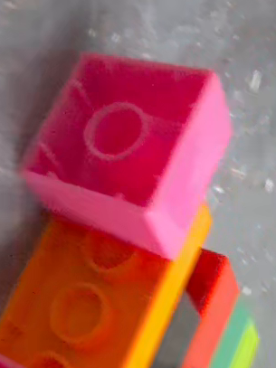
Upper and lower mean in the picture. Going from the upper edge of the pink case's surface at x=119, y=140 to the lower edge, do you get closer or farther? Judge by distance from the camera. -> Closer
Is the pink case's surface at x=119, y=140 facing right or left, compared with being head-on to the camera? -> Left
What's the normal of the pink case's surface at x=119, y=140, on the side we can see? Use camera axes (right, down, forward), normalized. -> [-0.36, -0.48, -0.80]
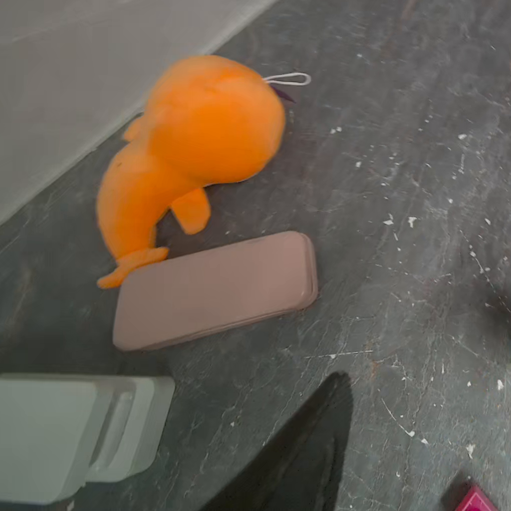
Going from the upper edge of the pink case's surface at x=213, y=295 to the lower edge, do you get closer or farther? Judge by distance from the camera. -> Closer
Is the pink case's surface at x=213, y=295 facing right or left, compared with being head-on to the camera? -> Left
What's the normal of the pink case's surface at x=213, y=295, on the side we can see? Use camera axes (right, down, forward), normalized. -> [-0.47, -0.24, -0.85]
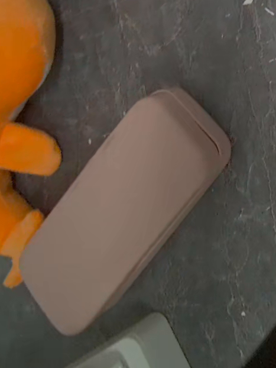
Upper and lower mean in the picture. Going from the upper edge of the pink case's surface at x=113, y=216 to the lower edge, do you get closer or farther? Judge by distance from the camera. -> Farther
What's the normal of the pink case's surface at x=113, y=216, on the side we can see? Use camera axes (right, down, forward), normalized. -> [-0.67, 0.32, -0.67]
